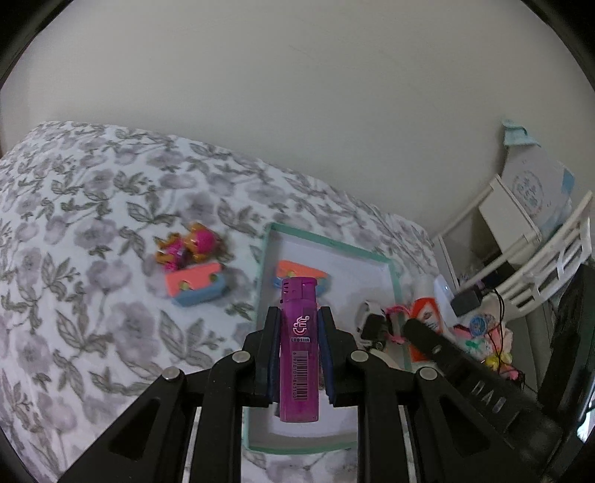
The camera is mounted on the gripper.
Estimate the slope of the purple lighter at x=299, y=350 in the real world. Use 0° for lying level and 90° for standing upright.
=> 10°
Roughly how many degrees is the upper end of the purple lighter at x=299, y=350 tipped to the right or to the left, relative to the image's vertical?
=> 1° to the right
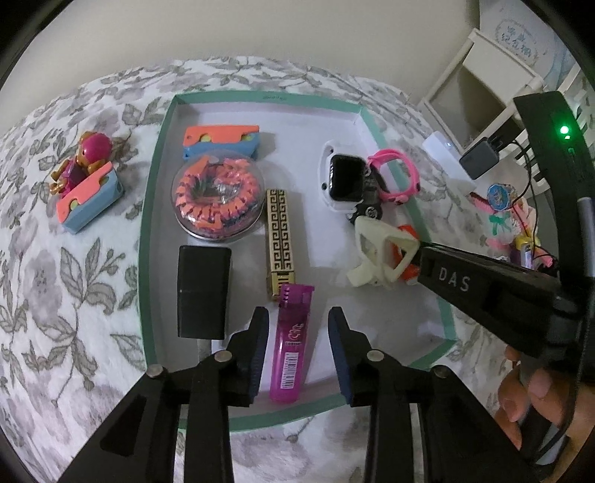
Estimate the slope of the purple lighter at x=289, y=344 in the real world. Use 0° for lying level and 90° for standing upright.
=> 21°
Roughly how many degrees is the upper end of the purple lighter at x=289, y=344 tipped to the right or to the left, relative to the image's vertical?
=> 6° to the right
